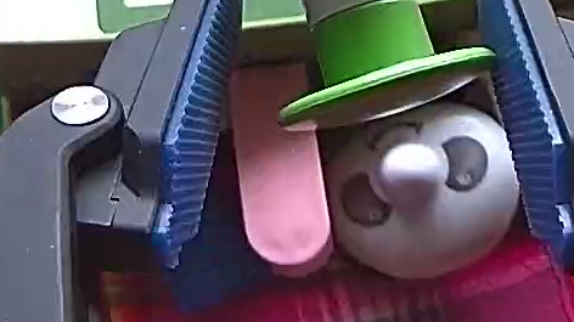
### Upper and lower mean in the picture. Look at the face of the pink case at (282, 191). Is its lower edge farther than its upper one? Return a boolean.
False

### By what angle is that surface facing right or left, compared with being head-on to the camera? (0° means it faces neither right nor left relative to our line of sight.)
0 degrees.

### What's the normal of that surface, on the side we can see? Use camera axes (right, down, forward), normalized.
[0.01, -0.22, -0.98]

